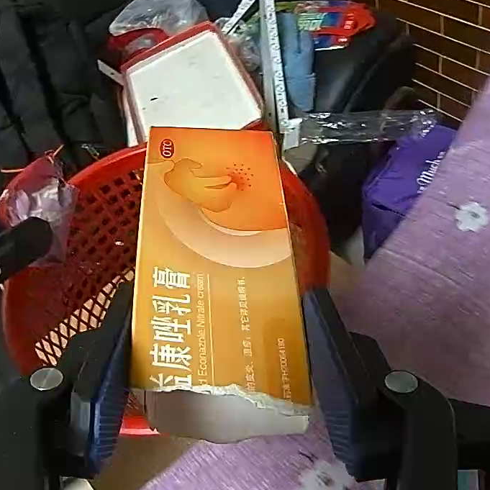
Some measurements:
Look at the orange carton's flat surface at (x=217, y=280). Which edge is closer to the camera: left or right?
Left.

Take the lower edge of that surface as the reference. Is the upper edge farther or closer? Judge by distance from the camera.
Farther.

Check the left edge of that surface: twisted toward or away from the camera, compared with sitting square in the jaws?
Toward.

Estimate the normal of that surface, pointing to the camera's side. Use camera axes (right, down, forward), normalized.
[0.19, -0.60, -0.78]

